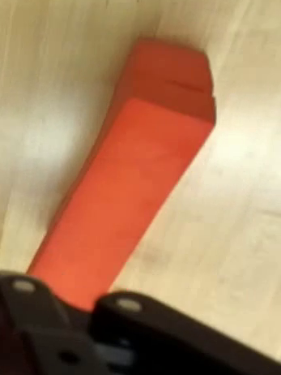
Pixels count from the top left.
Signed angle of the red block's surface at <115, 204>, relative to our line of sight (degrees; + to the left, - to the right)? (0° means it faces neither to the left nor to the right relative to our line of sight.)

7

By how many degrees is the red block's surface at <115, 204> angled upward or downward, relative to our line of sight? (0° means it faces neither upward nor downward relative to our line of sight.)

28 deg down.

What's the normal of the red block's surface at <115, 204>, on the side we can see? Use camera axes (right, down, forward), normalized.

(-0.08, 0.45, -0.89)

